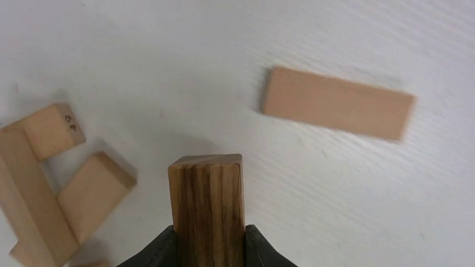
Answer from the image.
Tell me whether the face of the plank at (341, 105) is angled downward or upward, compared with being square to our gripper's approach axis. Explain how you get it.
Normal (right, down, forward): x=-0.04, y=0.12, z=-0.99
Fingers: x=-0.04, y=-0.64, z=0.77
Result: upward

